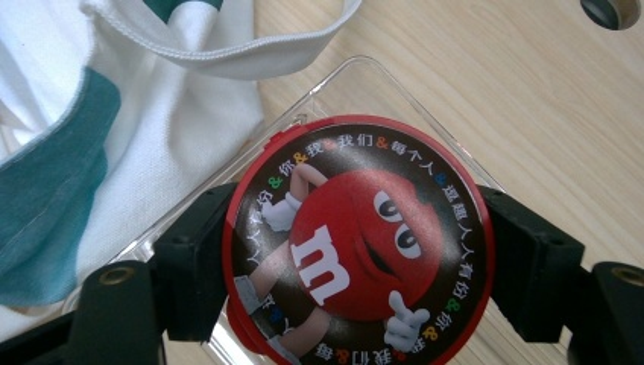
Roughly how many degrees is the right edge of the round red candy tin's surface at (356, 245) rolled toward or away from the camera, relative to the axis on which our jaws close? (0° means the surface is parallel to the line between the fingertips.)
toward by 2 degrees
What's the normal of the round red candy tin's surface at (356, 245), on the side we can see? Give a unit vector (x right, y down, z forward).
x=-0.02, y=-0.08, z=-1.00
